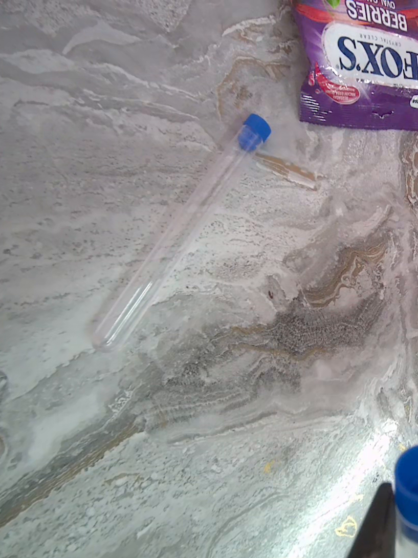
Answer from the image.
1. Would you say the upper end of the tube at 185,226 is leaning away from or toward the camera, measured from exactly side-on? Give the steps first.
Ends: upper 260,117; lower 100,349
Axis, lower to upper (right, down, forward): x=0.50, y=-0.86, z=0.11
Result: Away from the camera.
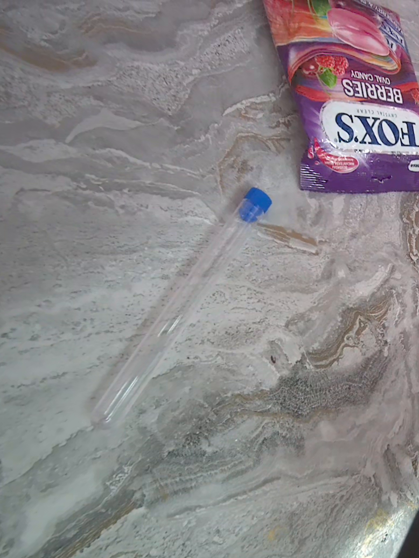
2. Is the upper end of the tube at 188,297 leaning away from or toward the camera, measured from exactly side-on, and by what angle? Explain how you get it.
Ends: upper 263,192; lower 97,425
Axis, lower to upper (right, down, forward): x=0.52, y=-0.83, z=0.21
Result: Away from the camera by 10 degrees.
